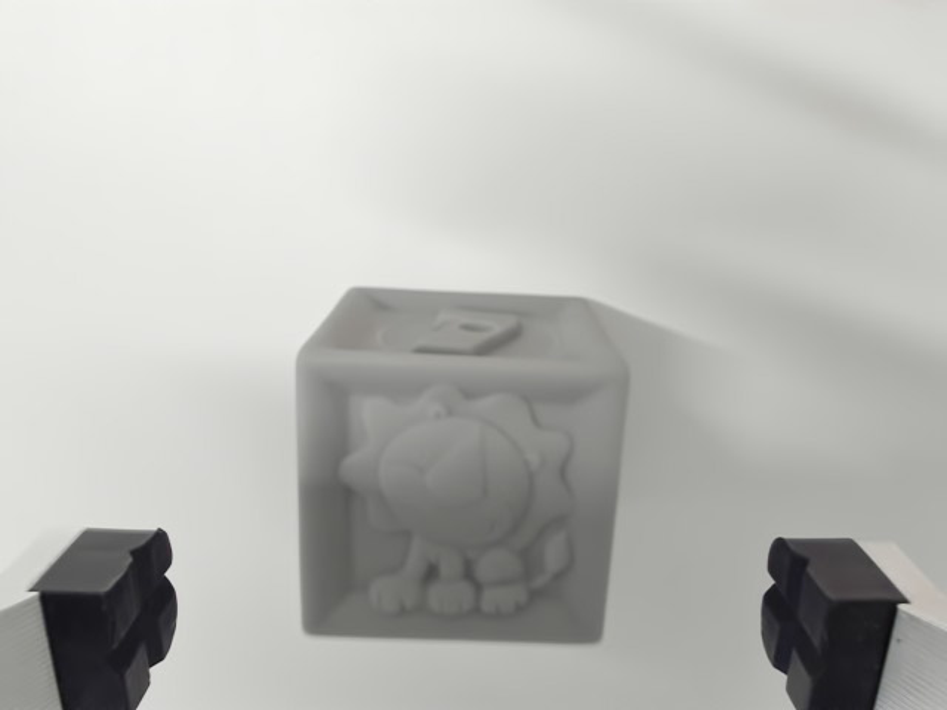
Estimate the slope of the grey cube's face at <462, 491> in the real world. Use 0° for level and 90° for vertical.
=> 3°
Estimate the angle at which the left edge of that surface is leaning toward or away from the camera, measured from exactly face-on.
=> 0°
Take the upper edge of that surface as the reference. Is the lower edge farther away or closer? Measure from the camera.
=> Farther away
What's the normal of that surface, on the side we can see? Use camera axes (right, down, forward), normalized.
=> [0.02, 0.25, -0.97]
